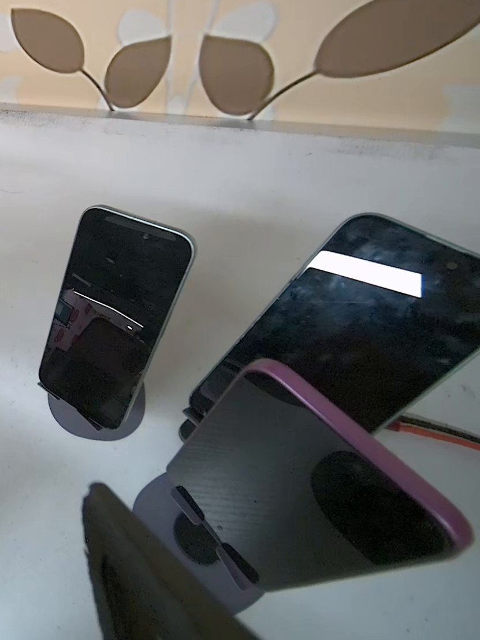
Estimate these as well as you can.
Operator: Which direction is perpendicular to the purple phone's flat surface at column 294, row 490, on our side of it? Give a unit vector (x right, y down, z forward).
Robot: [-0.60, 0.49, -0.64]
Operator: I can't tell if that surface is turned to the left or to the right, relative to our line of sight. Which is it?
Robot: To the left
